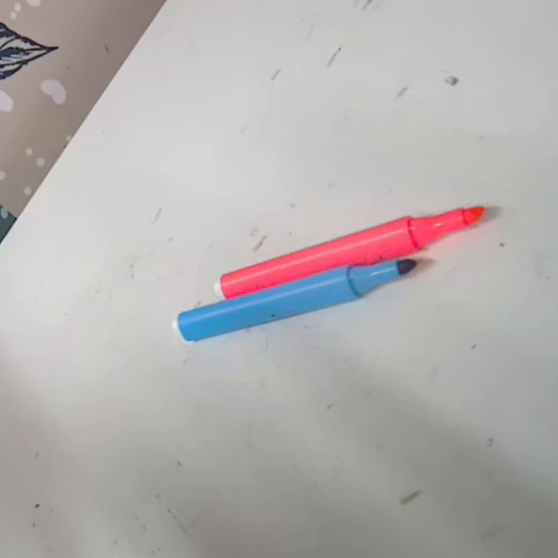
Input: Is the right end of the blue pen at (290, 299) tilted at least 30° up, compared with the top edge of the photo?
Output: no
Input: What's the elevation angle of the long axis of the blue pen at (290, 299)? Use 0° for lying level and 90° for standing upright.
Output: 2°
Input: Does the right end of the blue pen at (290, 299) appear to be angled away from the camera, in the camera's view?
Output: no
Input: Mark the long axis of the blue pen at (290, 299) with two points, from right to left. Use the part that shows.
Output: (416, 264) and (178, 330)
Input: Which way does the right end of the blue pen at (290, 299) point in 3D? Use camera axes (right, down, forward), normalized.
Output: (0.88, -0.24, -0.41)
